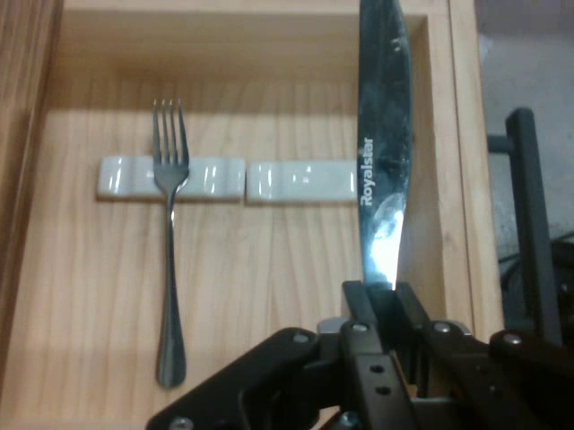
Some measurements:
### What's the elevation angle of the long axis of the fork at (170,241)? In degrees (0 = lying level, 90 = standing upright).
3°

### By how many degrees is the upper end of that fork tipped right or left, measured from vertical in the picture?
0°

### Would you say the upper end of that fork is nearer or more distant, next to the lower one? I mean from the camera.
More distant

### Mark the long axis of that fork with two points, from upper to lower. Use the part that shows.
(170,100) and (170,387)

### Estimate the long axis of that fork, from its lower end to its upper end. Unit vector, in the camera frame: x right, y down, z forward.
(-0.06, -0.97, 0.25)

